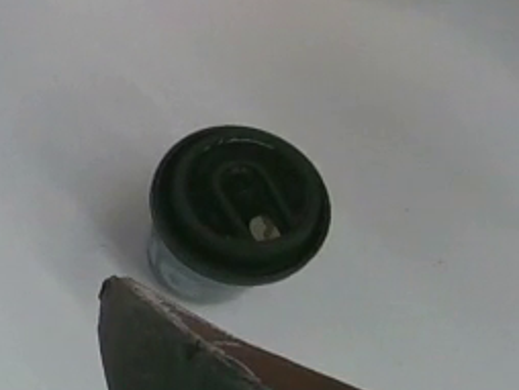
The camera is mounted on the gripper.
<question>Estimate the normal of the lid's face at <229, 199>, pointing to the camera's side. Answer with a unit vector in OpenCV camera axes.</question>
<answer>[0.27, -0.41, -0.87]</answer>
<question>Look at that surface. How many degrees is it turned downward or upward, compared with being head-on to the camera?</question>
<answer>up by 24 degrees</answer>
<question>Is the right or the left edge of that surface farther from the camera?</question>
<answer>right</answer>
